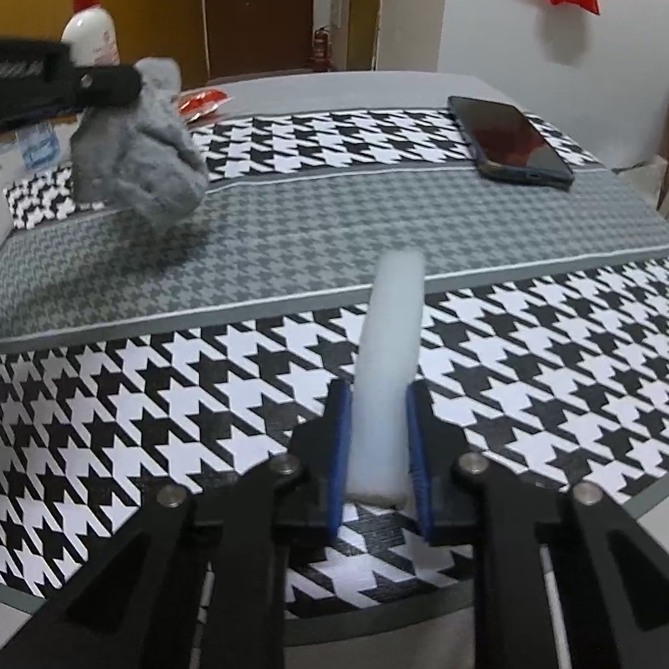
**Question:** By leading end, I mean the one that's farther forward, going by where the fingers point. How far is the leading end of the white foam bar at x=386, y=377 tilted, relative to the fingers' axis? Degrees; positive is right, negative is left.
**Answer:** 8

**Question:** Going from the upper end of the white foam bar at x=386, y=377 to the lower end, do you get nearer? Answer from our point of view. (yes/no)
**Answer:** yes

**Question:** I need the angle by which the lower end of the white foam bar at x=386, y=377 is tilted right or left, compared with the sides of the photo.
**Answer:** 8° left

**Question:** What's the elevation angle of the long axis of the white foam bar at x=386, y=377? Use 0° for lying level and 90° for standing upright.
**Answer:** 3°

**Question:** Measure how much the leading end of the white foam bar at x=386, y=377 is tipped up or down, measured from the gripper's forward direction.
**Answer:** 28° up

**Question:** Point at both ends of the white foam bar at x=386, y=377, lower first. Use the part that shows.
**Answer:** x=368, y=504 and x=402, y=248

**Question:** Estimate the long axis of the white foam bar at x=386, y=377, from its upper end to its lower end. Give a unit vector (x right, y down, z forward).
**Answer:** x=-0.20, y=0.75, z=-0.63

